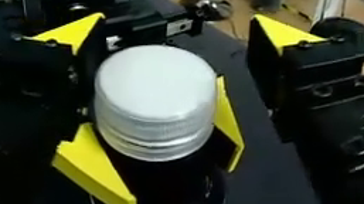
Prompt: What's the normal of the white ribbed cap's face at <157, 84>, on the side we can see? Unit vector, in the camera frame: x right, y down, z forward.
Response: (0.06, -0.55, -0.83)

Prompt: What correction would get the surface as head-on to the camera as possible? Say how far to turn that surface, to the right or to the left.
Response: turn it left by 1°

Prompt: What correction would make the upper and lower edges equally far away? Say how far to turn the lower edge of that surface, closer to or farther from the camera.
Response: turn it farther from the camera by 37°

